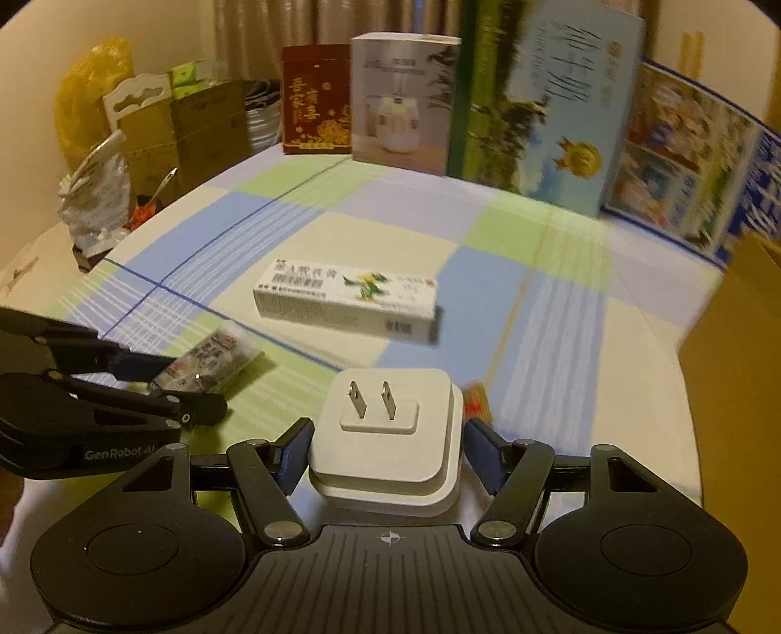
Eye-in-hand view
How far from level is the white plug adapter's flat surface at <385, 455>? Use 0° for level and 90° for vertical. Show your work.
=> Normal (right, down, forward): [-0.10, -0.75, -0.65]
Up: [0.03, -0.71, -0.71]
Result: 8°
